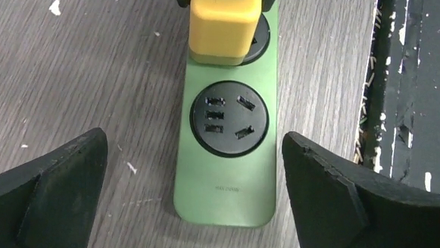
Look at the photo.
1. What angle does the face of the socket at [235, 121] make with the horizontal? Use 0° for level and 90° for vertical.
1°.
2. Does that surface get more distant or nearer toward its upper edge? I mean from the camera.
More distant.
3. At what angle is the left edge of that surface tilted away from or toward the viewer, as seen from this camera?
9° toward the viewer.
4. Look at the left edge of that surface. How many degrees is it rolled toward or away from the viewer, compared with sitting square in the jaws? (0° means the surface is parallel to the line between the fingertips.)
3° toward the viewer.
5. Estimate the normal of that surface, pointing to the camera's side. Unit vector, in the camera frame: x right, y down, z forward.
[0.11, -0.21, -0.97]
